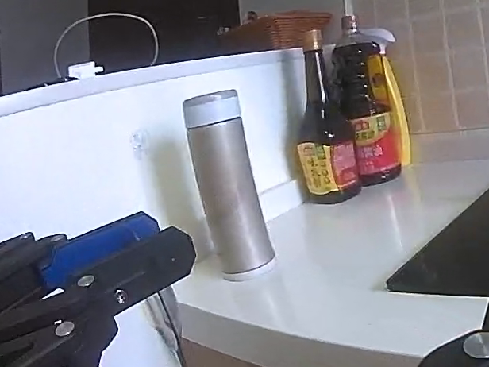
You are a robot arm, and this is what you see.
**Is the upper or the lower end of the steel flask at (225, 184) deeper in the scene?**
lower

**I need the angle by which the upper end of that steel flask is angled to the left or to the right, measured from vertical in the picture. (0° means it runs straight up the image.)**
left by 12°

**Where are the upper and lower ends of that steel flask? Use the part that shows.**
(210, 93) and (248, 275)

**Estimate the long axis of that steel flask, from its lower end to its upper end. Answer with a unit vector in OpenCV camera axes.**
x=-0.20, y=-0.96, z=-0.18

